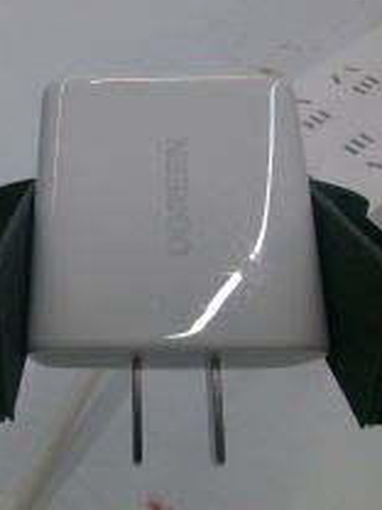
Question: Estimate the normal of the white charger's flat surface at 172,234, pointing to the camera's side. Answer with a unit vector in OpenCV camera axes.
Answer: [0.11, -0.31, -0.94]

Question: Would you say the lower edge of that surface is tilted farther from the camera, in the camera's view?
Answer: No

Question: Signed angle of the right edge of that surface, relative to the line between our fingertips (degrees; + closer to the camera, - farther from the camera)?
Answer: 1

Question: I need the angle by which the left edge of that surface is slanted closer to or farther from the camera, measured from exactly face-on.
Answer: Closer by 5°

